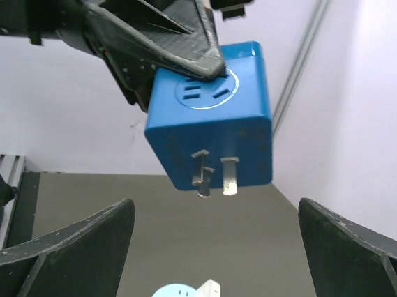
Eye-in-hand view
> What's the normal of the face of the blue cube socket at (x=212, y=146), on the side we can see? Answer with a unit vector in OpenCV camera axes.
[-0.09, 0.73, -0.68]
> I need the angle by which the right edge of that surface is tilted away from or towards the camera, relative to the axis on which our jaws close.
towards the camera by 2°
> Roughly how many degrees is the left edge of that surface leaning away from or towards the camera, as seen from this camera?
away from the camera by 4°
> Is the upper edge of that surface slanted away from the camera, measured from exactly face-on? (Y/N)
N
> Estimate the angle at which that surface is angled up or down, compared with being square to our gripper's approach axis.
down by 1°
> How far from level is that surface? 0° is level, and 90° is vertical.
67°
